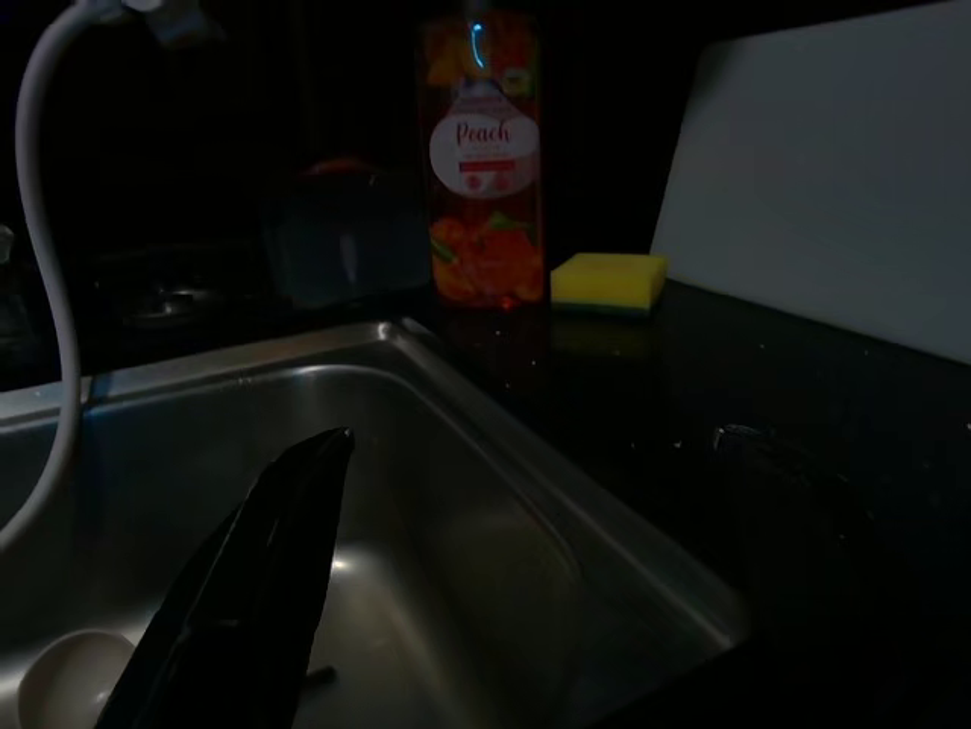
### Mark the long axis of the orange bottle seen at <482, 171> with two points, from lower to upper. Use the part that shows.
<494, 310> and <468, 13>

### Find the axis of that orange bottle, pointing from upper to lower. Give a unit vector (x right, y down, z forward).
[0.09, 0.92, 0.38]

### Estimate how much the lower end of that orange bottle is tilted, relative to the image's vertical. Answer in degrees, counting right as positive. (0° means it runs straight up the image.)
5

